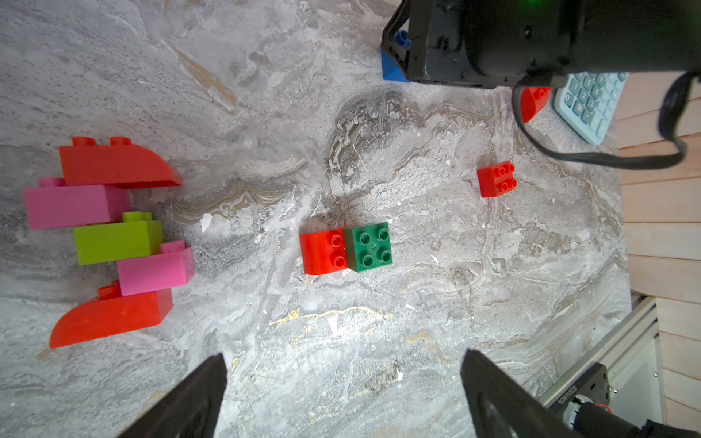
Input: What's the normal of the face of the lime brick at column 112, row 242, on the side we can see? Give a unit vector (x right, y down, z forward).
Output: x=0.42, y=0.01, z=-0.91
